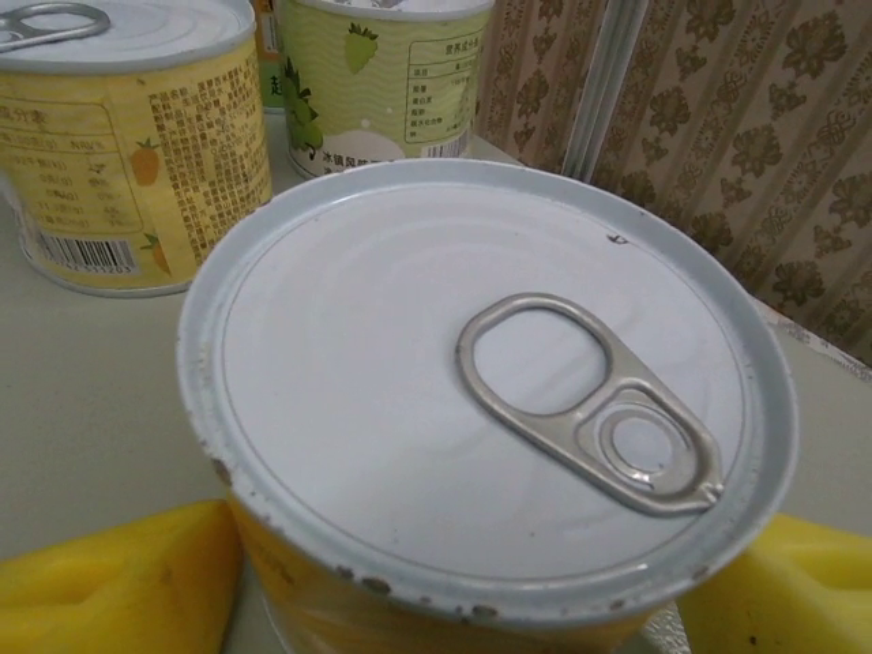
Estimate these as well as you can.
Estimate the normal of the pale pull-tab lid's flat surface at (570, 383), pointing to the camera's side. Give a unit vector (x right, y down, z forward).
[0.09, -0.71, -0.70]
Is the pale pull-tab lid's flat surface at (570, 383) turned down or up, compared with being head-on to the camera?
Up
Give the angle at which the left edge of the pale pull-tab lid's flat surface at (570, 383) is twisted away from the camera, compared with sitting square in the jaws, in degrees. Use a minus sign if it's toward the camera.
-7
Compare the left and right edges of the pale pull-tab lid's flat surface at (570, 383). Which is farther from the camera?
Right
